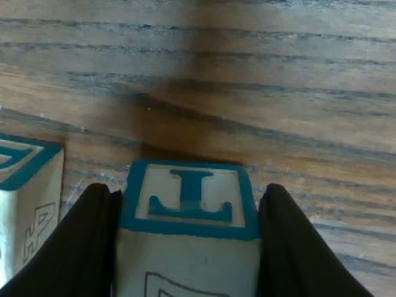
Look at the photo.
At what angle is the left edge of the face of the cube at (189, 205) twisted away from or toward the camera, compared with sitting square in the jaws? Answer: toward by 2 degrees
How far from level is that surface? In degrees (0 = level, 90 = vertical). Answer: 85 degrees
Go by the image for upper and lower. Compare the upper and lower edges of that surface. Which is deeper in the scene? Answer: upper
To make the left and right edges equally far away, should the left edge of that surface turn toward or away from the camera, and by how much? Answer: turn it away from the camera by 7 degrees
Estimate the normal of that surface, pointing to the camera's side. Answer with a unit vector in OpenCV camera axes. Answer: x=0.07, y=-0.90, z=-0.43
